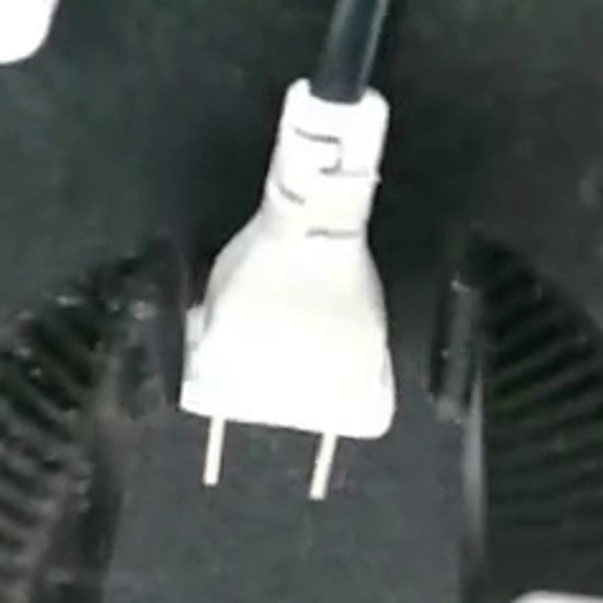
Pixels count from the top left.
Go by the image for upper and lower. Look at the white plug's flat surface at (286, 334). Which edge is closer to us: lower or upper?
upper
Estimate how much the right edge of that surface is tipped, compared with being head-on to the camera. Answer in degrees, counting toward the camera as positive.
3
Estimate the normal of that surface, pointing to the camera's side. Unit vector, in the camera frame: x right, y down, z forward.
x=-0.04, y=0.47, z=-0.88
